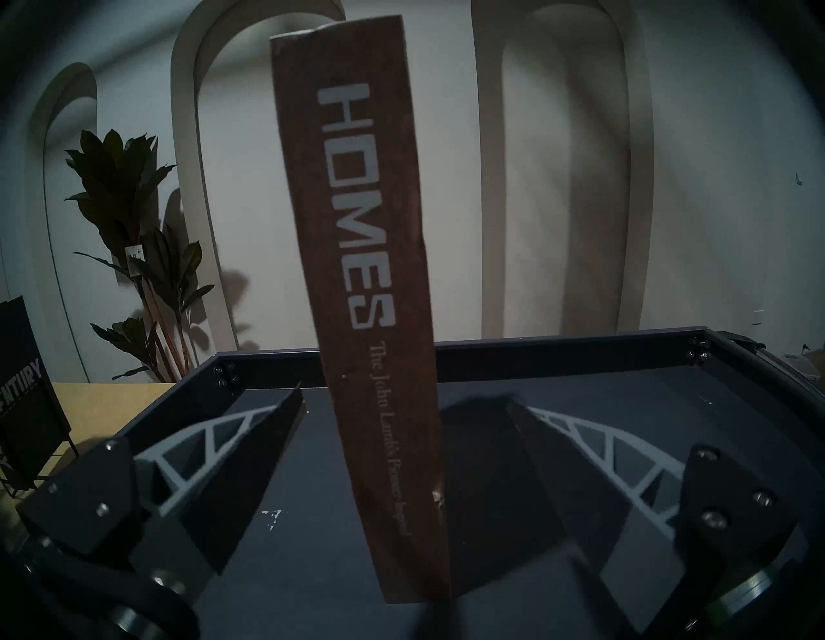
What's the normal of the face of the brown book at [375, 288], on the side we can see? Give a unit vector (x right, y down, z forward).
[0.01, 0.34, -0.94]
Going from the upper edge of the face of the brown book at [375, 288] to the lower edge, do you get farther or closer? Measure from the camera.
farther
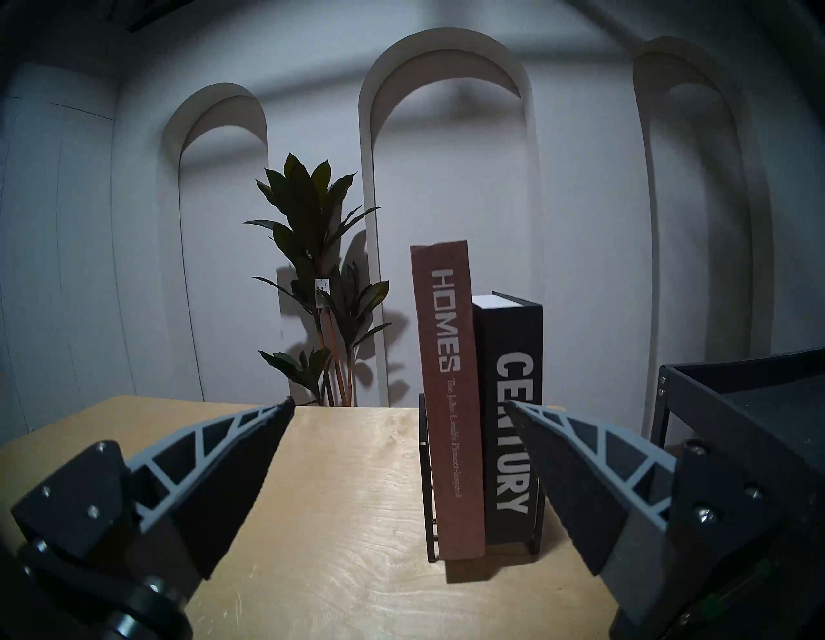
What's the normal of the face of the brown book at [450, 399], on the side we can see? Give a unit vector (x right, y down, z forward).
[0.01, 0.15, -0.99]
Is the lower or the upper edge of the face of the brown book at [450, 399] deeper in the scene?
lower
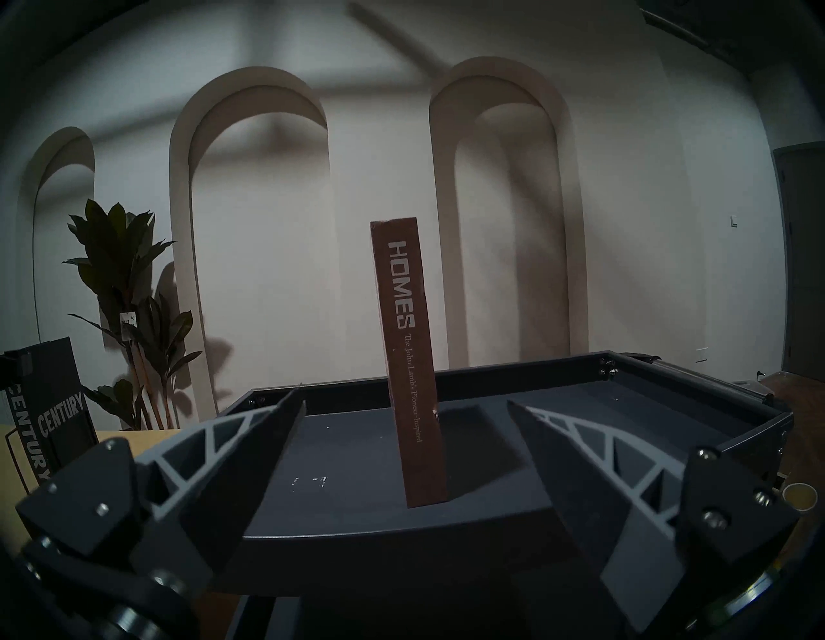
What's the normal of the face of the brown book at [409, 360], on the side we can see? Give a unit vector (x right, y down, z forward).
[0.13, 0.11, -0.99]
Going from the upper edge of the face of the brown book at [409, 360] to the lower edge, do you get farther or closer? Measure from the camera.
farther
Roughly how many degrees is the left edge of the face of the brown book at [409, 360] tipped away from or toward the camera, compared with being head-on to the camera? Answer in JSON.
{"direction": "toward", "degrees": 7}
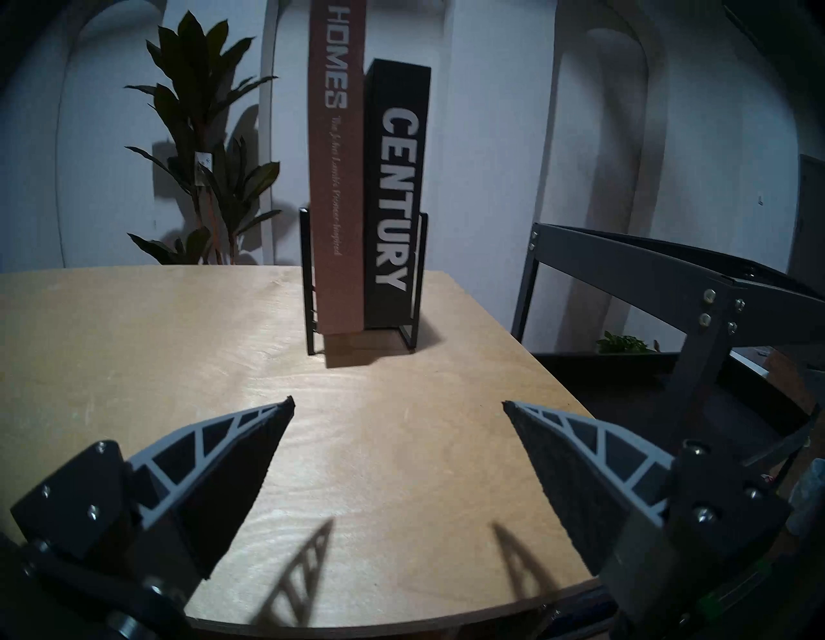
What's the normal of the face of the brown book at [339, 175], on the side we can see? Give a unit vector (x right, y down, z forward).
[0.32, 0.38, -0.87]
